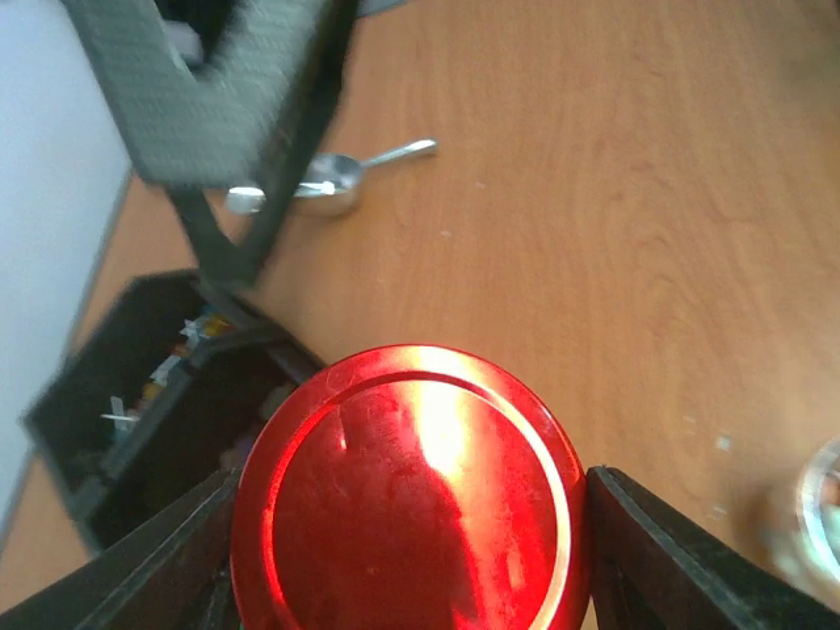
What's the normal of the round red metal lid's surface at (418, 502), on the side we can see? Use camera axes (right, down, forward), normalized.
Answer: x=0.04, y=-0.40, z=-0.92
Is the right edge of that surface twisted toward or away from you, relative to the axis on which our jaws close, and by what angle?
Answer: 2 degrees away from me.
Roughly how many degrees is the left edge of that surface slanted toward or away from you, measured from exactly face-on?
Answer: 2 degrees toward me.
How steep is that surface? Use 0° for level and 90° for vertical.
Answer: 25 degrees.
